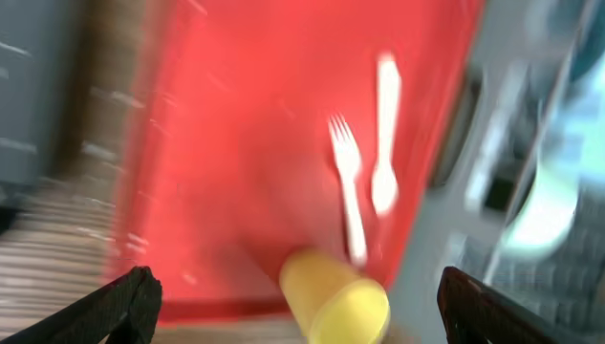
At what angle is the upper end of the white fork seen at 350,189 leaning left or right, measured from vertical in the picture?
left by 6 degrees

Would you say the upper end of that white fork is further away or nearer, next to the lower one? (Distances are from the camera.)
nearer

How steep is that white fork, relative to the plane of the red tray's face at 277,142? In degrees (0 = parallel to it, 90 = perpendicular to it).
1 degree

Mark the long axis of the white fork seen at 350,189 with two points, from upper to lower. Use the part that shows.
341,114 and 358,266

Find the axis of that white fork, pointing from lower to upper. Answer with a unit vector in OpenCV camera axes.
(-0.16, -0.93, -0.34)

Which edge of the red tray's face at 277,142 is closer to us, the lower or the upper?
upper

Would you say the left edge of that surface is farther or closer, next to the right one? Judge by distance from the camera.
closer

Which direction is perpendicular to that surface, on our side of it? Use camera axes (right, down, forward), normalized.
(0.45, 0.23, -0.86)

